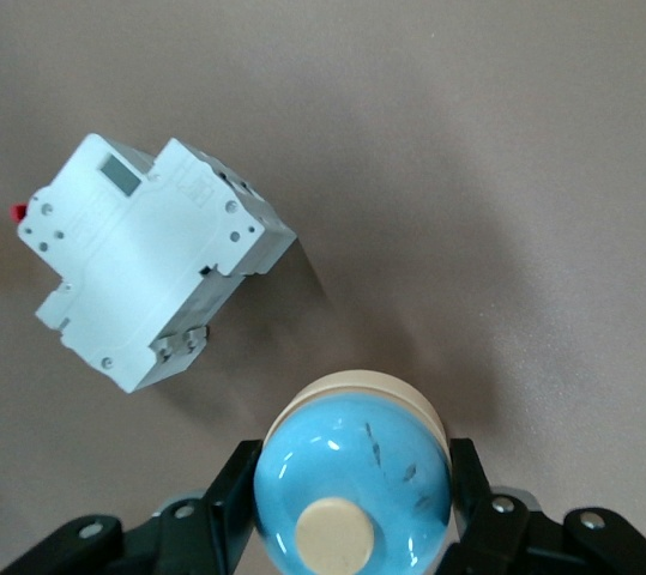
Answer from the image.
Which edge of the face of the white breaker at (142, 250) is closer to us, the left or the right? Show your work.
Normal (right, down, forward): x=-0.24, y=0.04, z=-0.97
Result: Right

